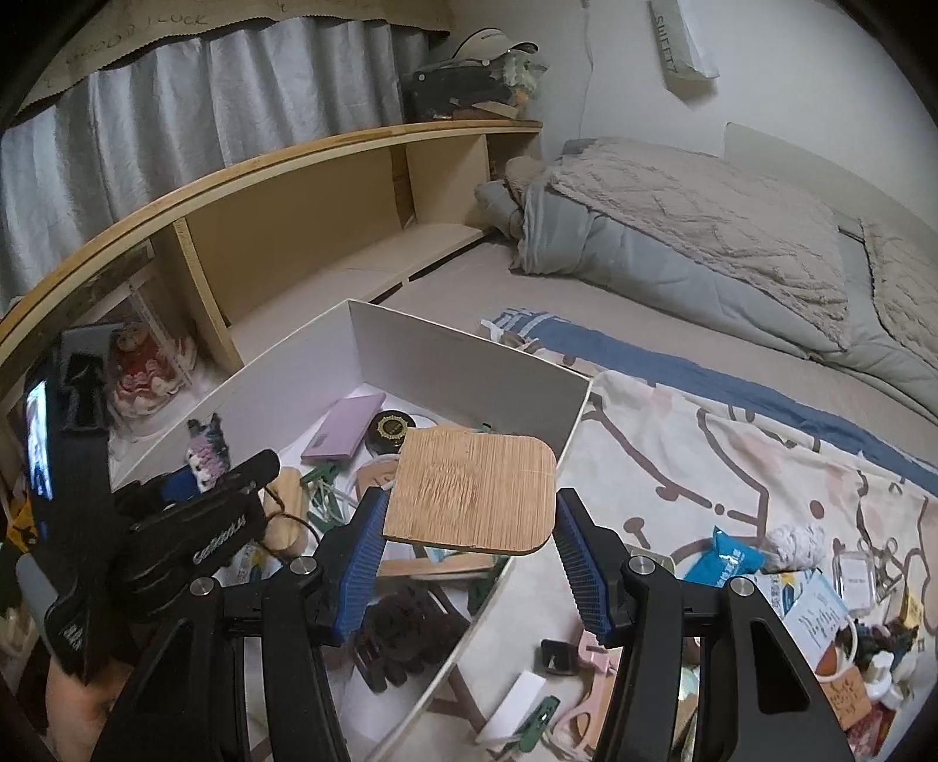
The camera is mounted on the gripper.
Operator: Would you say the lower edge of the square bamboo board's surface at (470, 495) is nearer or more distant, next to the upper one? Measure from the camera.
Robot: Nearer.
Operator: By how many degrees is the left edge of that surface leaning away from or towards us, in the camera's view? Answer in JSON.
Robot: {"direction": "away", "degrees": 5}
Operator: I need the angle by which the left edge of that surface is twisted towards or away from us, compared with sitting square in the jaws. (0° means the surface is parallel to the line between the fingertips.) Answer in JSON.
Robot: {"direction": "away", "degrees": 5}
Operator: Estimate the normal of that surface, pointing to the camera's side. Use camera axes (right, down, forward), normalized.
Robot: (-0.09, -0.64, -0.77)
